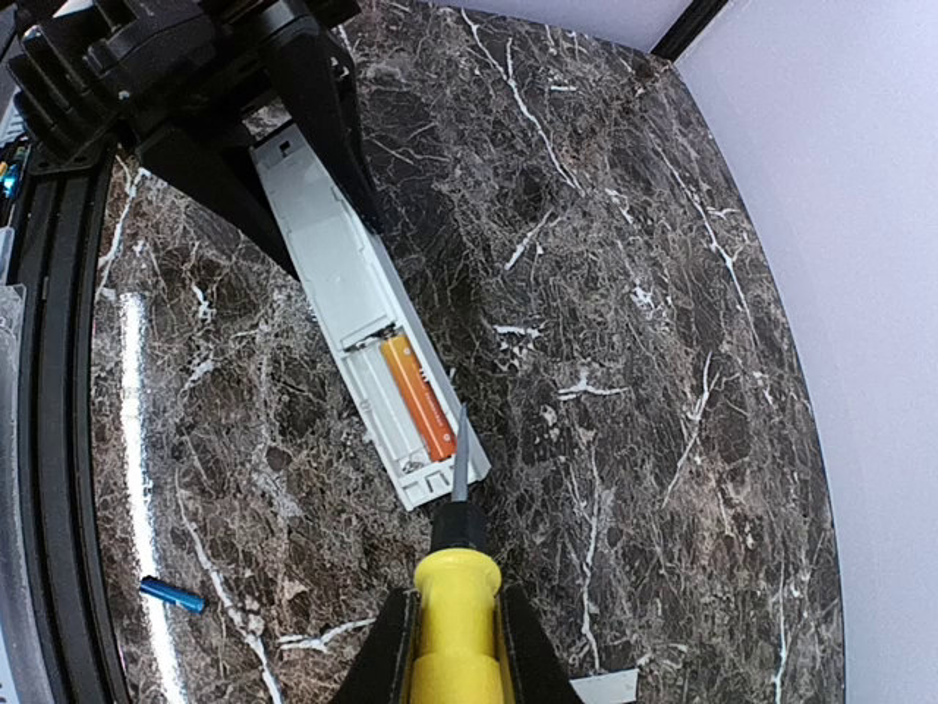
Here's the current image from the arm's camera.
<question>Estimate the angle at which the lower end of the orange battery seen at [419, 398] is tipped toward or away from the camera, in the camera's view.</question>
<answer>3° toward.</answer>
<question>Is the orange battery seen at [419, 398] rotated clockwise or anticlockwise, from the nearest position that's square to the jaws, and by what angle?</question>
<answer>30° anticlockwise.</answer>
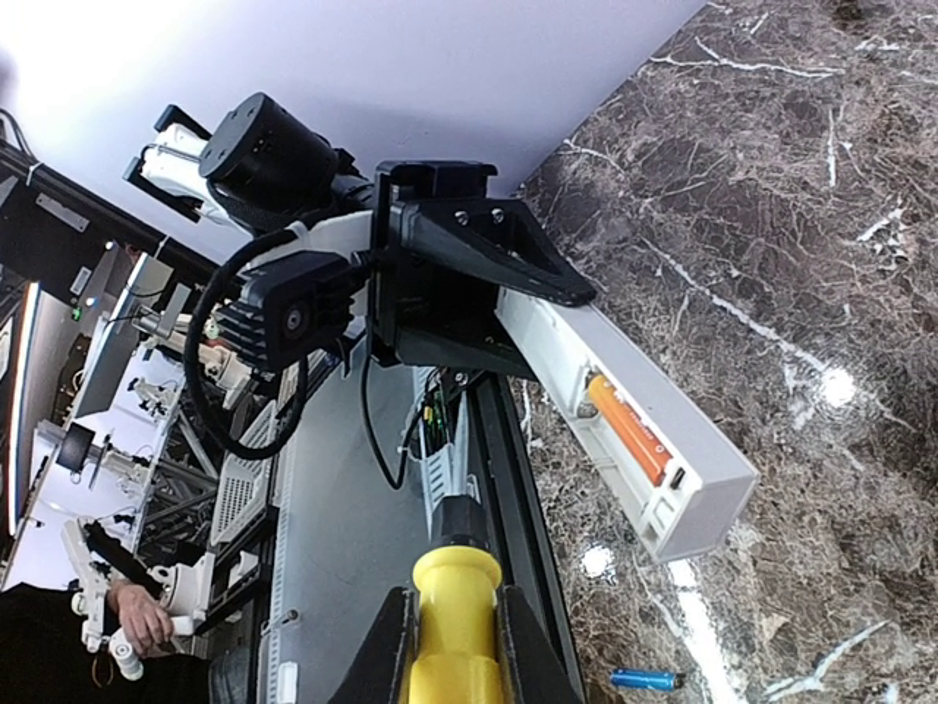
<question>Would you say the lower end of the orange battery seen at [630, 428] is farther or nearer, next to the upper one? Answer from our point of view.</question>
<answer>Nearer.</answer>
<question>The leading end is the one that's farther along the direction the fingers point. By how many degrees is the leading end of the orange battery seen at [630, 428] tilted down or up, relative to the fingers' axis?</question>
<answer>3° up.</answer>
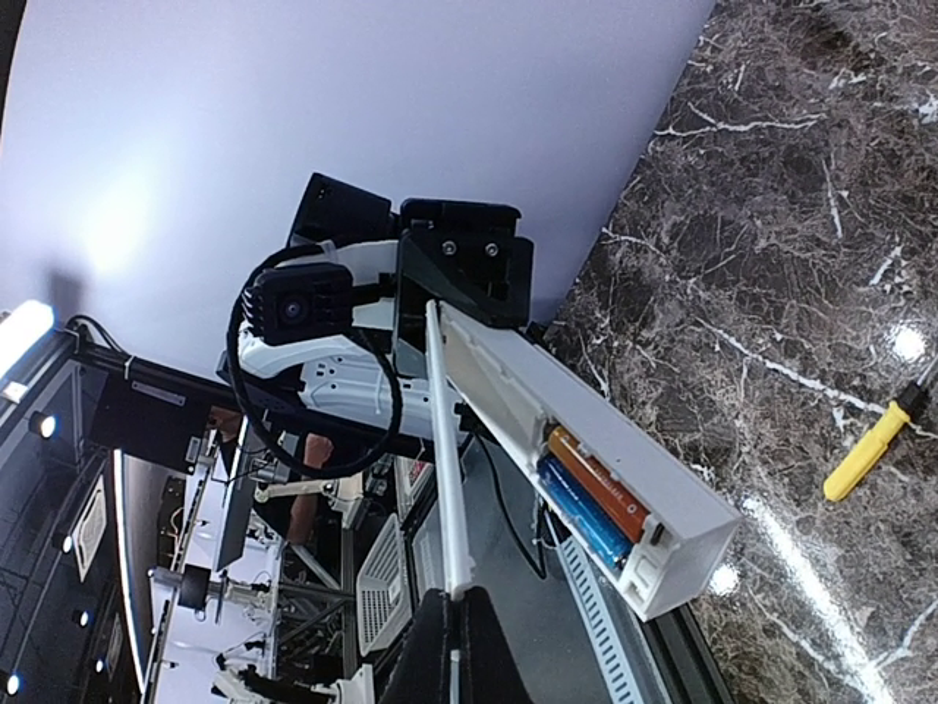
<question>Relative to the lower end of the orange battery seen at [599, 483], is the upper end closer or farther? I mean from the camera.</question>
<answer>Farther.</answer>
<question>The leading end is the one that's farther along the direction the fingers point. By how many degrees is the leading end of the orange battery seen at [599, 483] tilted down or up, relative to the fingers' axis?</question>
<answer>0°.</answer>
